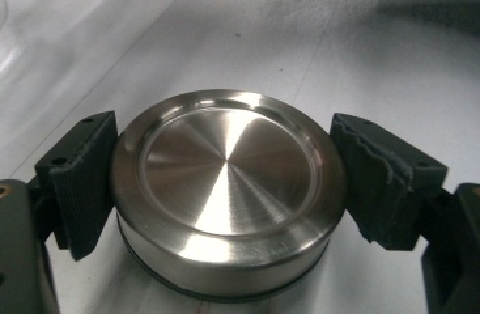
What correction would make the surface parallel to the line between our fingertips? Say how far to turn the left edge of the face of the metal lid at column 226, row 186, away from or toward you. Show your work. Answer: Normal (right, down, forward): (0.13, -0.58, -0.81)
Line between the fingertips: (0.99, 0.00, 0.12)
Result: Turn it 2 deg away from me.
